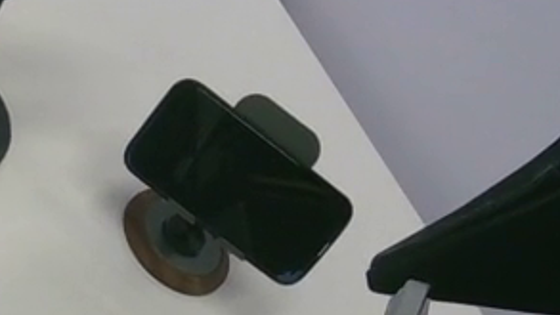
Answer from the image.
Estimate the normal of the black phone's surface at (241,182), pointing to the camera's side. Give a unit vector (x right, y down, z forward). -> [0.17, 0.08, -0.98]
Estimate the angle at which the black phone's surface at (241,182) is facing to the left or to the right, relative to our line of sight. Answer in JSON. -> {"direction": "right", "degrees": 7}
